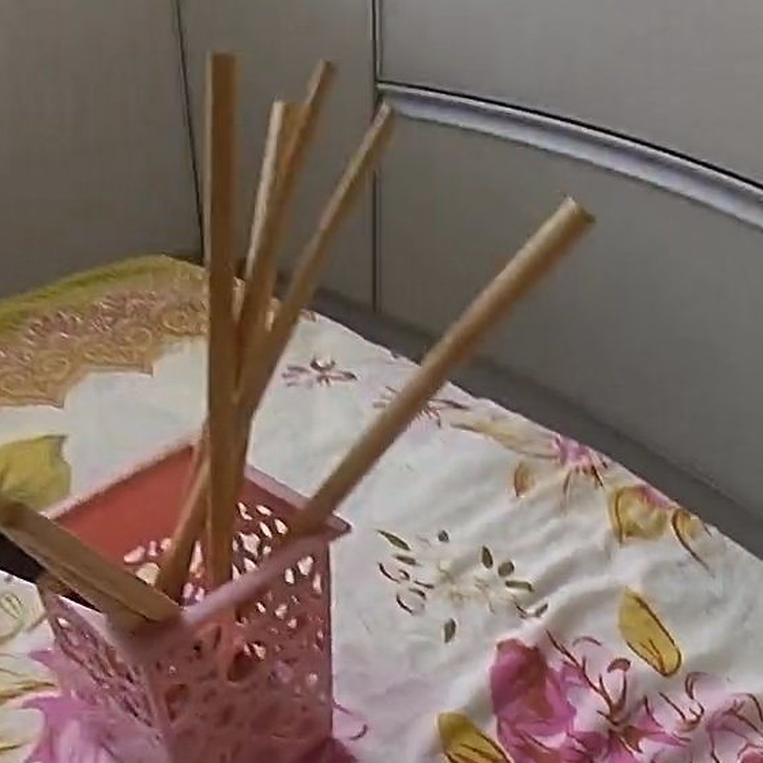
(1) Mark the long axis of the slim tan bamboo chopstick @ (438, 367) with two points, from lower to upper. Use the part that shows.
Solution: (297, 536) and (582, 207)
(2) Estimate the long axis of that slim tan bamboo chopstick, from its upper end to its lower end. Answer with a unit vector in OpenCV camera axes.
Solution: [-0.59, 0.74, 0.32]
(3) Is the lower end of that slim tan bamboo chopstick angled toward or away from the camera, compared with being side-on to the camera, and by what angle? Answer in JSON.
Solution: {"direction": "away", "degrees": 17}
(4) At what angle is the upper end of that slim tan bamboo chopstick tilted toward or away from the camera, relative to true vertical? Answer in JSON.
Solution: {"direction": "away", "degrees": 8}
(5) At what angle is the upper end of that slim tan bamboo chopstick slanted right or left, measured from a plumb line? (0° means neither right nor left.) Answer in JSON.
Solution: {"direction": "right", "degrees": 34}
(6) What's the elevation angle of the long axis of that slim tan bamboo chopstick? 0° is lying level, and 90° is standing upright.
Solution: 55 degrees
